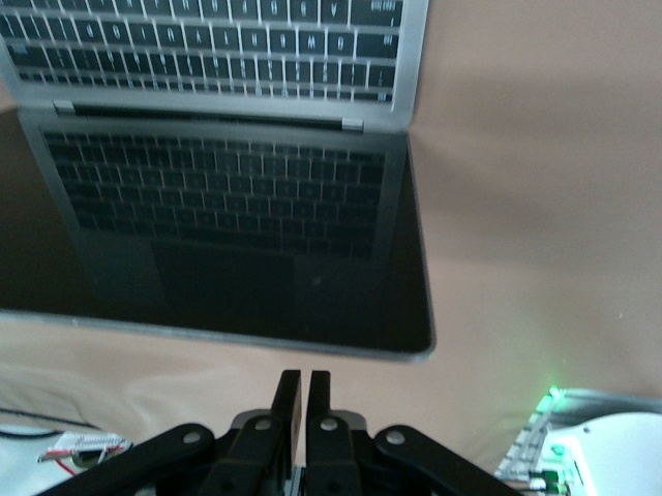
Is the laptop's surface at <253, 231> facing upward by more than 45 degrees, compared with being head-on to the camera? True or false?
true
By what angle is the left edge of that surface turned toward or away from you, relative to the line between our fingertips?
toward by 2 degrees
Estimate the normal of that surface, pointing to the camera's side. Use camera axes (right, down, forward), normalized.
[0.03, -0.81, -0.59]
